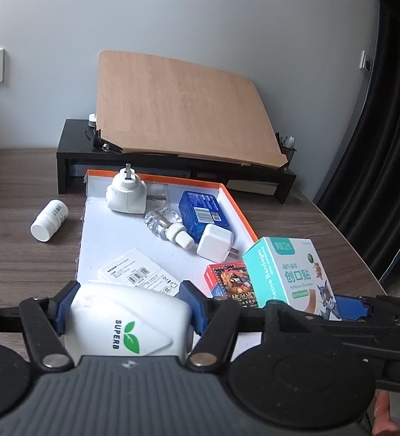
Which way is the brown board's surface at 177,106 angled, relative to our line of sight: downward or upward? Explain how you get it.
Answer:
Normal (right, down, forward): (0.44, -0.29, -0.85)
Result: Upward
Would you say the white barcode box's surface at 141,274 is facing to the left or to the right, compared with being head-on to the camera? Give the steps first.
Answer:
Normal (right, down, forward): (0.28, -0.78, -0.56)
Result: To the right
